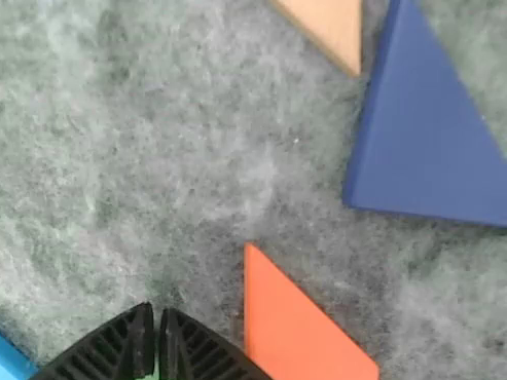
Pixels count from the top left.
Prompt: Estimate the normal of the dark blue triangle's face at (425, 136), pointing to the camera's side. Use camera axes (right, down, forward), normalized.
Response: x=0.15, y=0.15, z=-0.98

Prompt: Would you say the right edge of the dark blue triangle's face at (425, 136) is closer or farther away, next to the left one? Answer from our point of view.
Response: farther away

